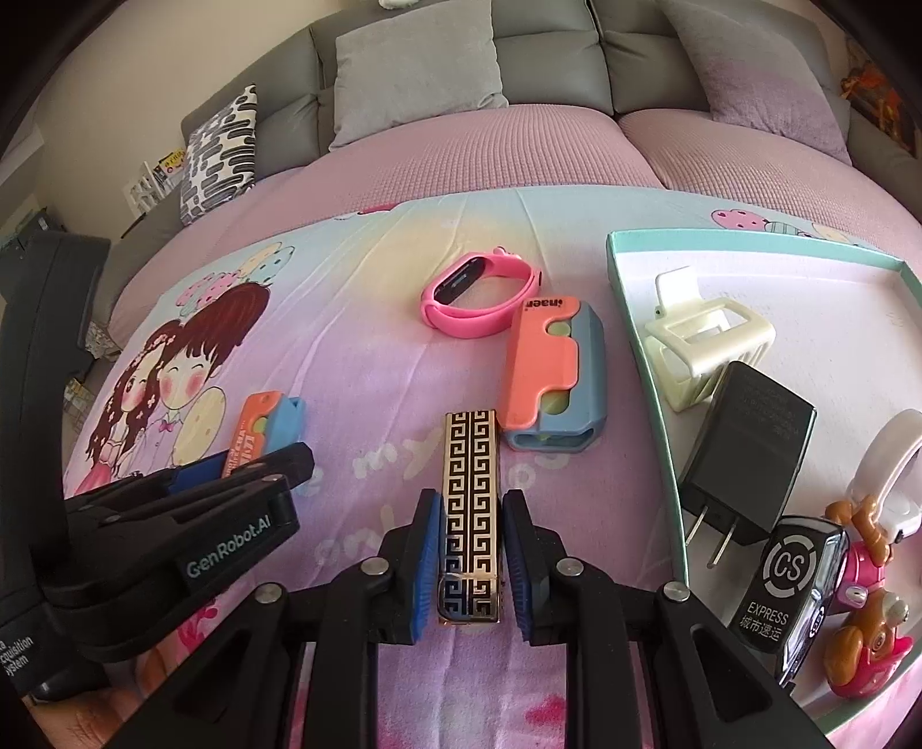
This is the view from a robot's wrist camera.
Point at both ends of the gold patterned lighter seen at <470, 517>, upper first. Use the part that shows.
<470, 409> and <469, 623>
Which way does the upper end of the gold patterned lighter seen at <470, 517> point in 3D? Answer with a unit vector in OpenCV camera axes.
x=0.02, y=-0.70, z=0.71
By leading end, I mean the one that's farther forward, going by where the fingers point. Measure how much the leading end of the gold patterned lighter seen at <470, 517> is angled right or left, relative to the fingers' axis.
right by 1°
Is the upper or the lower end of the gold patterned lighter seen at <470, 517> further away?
the upper end
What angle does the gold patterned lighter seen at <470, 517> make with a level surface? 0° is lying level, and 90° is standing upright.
8°
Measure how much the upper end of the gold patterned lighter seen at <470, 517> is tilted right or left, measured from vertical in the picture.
0°
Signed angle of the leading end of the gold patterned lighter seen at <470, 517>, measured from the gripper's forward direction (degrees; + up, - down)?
35
